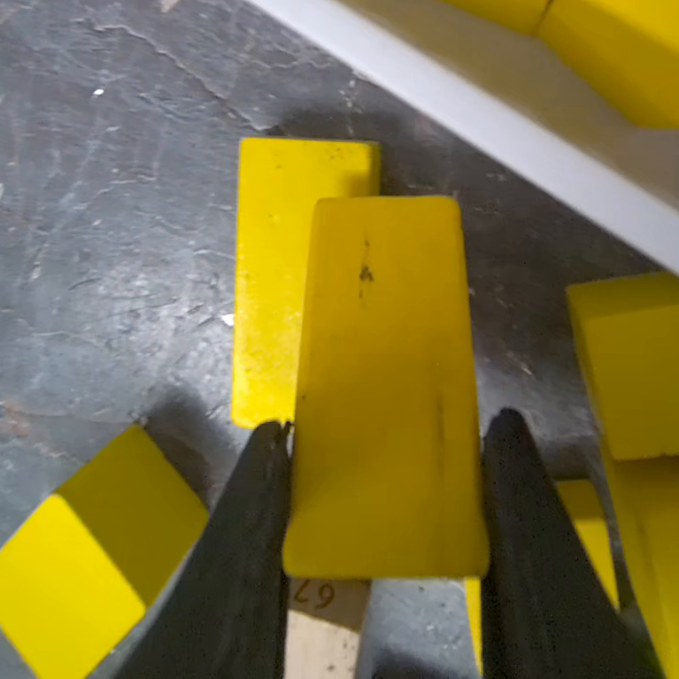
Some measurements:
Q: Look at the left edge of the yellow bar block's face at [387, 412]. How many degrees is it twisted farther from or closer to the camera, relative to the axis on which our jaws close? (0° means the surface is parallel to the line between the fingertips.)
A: farther by 6°
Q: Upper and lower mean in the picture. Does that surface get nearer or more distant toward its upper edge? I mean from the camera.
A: more distant
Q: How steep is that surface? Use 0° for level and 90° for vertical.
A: 34°
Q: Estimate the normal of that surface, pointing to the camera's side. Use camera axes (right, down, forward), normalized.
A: (-0.15, -0.28, -0.95)
